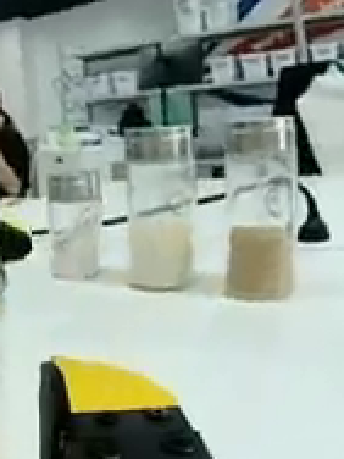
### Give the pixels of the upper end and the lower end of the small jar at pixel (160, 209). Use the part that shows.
(157, 128) and (160, 289)

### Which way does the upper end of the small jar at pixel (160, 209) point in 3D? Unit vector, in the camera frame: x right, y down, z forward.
(-0.03, -0.98, -0.19)

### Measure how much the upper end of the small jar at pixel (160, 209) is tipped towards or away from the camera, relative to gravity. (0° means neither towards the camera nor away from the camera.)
0°

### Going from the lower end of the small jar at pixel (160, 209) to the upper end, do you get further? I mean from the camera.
No

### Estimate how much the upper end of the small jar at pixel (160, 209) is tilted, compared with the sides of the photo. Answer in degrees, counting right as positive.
-1

